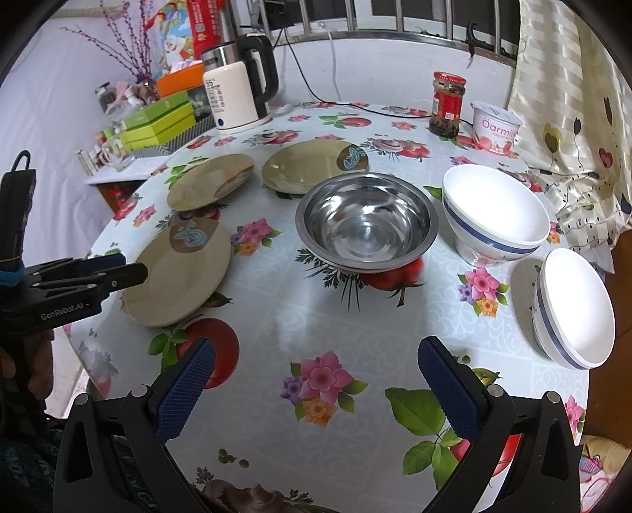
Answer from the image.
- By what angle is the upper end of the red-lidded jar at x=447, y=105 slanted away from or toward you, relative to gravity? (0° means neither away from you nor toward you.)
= 1° toward me
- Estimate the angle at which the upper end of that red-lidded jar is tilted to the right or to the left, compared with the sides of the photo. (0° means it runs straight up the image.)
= 8° to the right
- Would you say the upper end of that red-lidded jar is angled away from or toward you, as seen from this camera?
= toward me
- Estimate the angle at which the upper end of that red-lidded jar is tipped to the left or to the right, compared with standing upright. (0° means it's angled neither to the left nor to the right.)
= 1° to the right
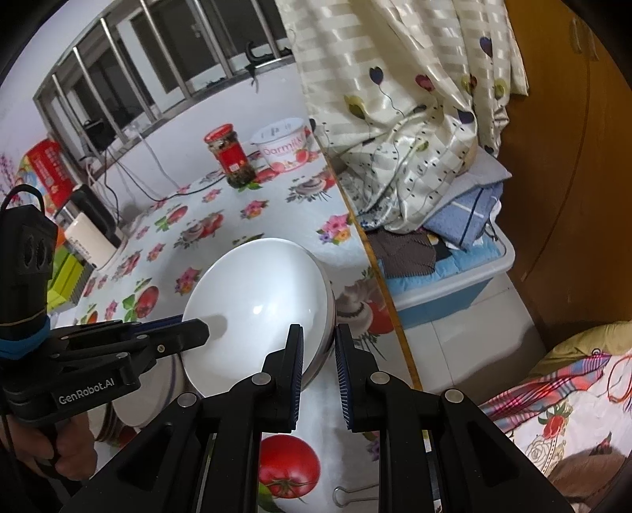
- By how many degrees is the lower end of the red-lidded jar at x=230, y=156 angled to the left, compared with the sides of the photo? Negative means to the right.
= -25
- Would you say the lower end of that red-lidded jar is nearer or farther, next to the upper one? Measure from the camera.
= farther
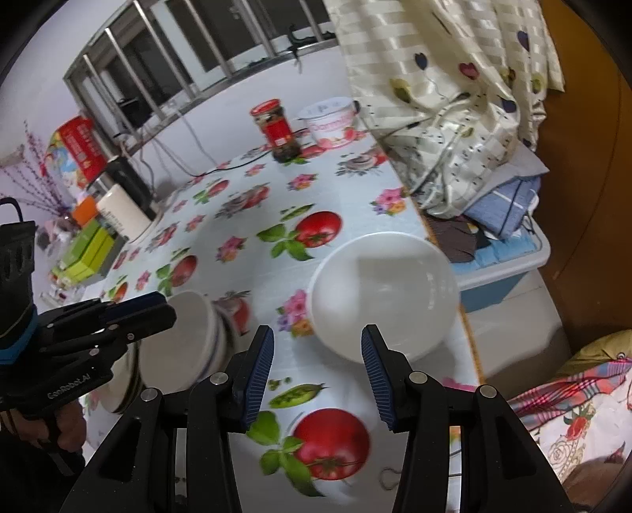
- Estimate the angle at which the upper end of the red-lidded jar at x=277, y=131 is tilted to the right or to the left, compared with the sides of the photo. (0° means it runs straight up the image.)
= 27° to the left
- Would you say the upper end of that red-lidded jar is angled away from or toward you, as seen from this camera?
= toward me
